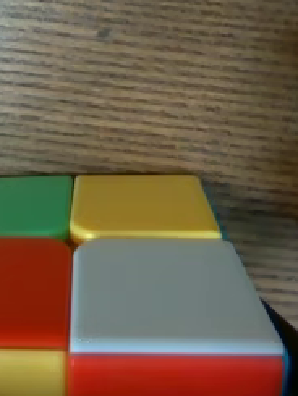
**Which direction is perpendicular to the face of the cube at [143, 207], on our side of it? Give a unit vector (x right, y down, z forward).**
(0.03, -0.92, -0.39)

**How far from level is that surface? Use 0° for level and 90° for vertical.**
88°.

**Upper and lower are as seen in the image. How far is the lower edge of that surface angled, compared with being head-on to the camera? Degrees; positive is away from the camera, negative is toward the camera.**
-66

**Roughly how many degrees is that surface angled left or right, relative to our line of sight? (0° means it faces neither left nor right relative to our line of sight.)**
Right by 4°.

